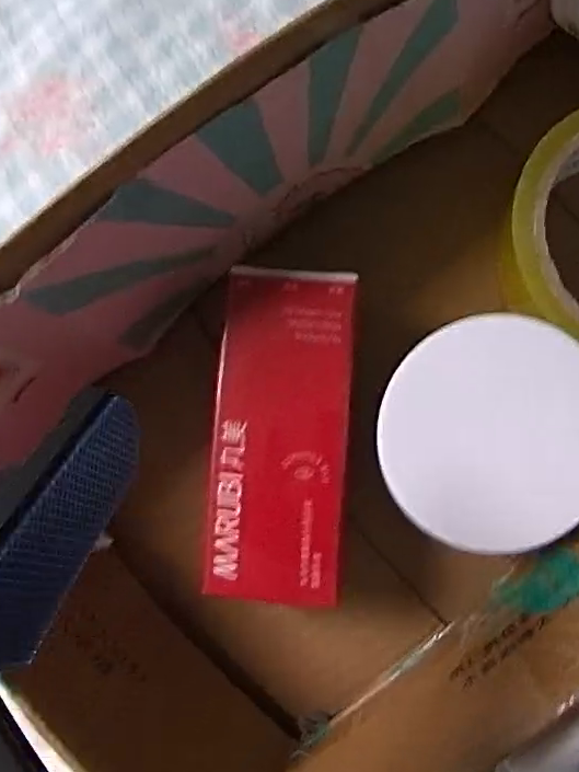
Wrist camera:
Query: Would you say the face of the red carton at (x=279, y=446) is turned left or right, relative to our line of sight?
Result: Left.
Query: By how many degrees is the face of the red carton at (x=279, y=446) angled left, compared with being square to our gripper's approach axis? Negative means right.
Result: -2
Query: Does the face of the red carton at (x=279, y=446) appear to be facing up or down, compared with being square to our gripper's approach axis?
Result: Up.
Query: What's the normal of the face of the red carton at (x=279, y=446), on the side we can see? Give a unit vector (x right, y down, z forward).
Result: x=-0.15, y=-0.08, z=-0.99
